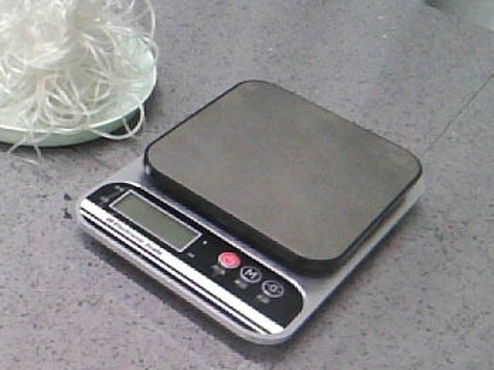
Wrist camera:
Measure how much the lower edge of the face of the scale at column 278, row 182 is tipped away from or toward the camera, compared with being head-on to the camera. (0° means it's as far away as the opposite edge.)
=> toward by 51°
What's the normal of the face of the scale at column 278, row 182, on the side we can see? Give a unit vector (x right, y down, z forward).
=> [0.26, -0.75, -0.61]
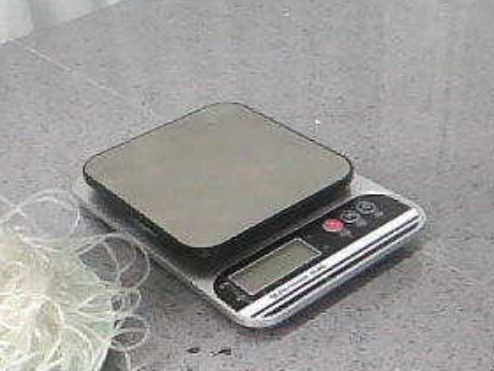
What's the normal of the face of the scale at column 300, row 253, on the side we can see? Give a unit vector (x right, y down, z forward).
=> [0.00, -0.79, -0.61]
